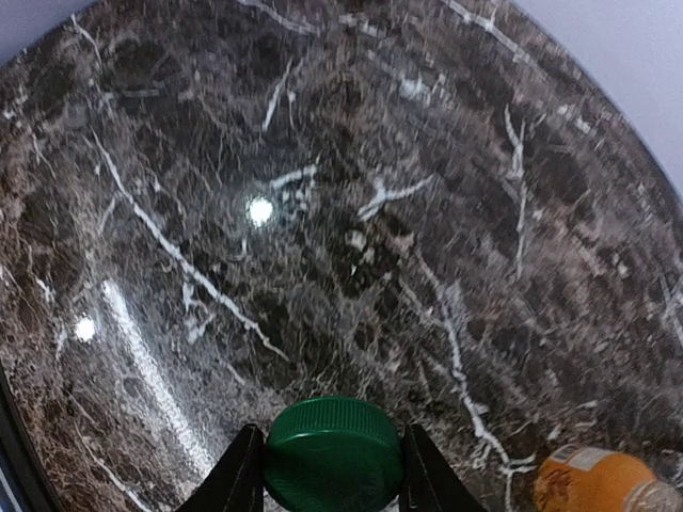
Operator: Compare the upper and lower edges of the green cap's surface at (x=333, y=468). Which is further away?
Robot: the lower edge
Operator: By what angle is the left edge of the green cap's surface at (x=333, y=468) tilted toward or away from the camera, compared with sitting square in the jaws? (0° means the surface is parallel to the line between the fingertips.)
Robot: 3° away from the camera
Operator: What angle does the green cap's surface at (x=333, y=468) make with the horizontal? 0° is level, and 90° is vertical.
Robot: 26°
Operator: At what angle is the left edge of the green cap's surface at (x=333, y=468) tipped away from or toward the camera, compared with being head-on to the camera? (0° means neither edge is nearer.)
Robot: 4° away from the camera
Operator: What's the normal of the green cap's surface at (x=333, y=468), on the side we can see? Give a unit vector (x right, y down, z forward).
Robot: x=-0.03, y=0.17, z=-0.98
